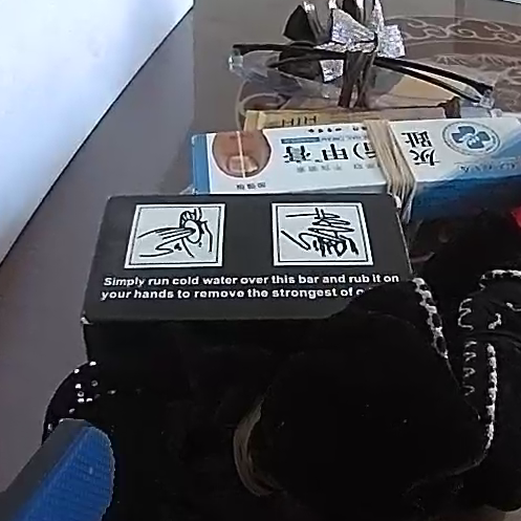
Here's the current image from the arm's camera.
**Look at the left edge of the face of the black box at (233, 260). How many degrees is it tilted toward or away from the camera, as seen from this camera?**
away from the camera by 3°

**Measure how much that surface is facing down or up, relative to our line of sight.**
up by 44°

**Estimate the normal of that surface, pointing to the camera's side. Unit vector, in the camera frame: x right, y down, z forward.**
[-0.01, -0.69, -0.72]

